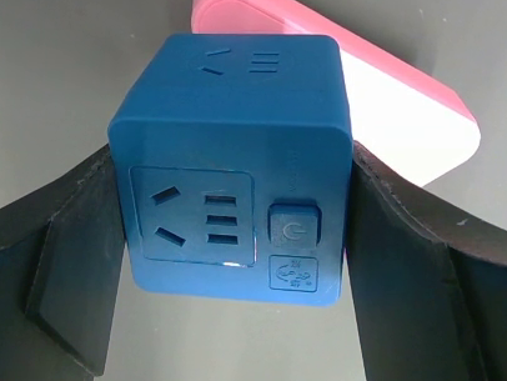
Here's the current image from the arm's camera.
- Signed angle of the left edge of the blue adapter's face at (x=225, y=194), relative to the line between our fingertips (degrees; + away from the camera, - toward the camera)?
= 6
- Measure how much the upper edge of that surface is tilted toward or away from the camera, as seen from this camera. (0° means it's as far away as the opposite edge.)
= Toward by 36°.
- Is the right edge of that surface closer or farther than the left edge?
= Closer.
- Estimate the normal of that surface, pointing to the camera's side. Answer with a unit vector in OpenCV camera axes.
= (-0.09, 0.58, -0.81)
